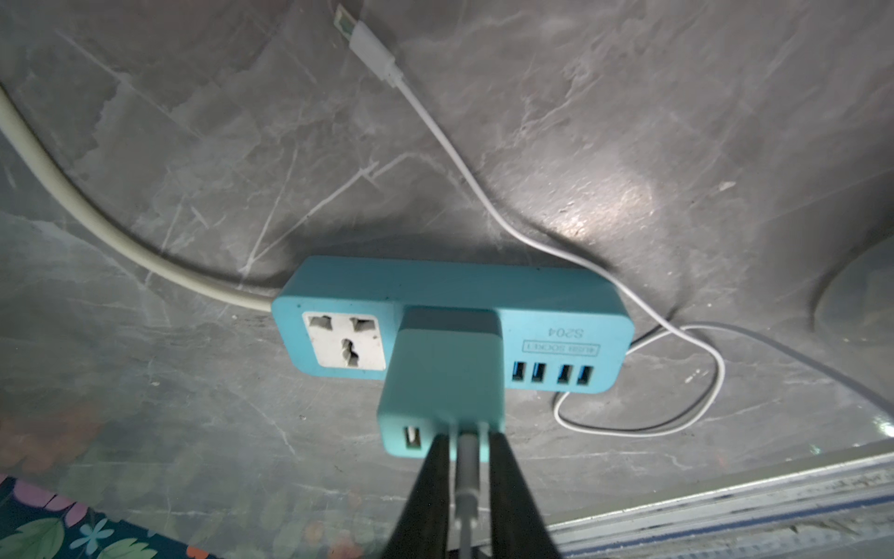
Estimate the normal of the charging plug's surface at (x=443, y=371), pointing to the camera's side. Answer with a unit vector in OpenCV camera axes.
x=-0.02, y=-0.76, z=-0.64

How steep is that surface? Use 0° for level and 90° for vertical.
85 deg

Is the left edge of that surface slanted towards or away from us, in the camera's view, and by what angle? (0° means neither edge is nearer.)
Away by 2 deg

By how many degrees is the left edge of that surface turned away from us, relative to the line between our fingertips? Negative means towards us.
0

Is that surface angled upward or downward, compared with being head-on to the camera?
Up

